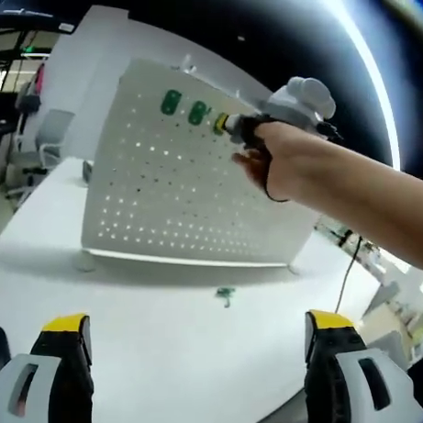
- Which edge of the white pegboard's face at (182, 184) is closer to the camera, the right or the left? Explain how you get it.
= Normal (right, down, forward): x=0.43, y=0.45, z=-0.78
Result: left
